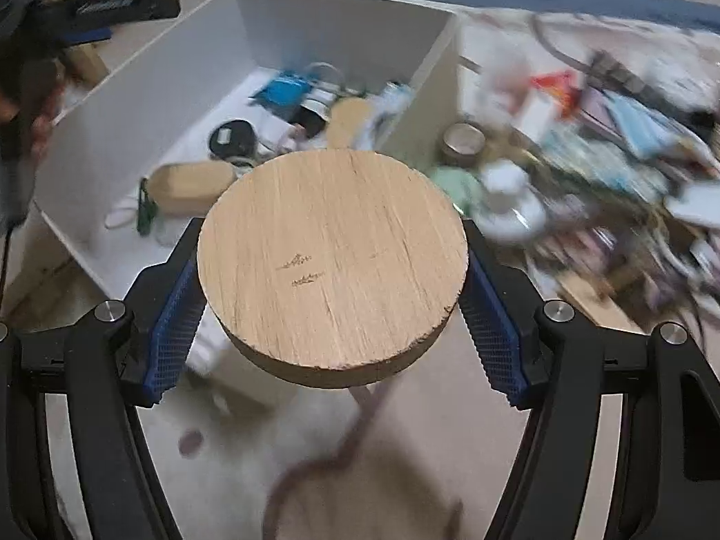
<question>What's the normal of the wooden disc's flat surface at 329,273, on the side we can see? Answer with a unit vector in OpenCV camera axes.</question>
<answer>(0.03, -0.44, -0.90)</answer>
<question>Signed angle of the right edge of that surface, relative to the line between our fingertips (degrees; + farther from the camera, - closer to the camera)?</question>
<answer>-1</answer>
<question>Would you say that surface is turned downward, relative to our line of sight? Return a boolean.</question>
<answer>False</answer>
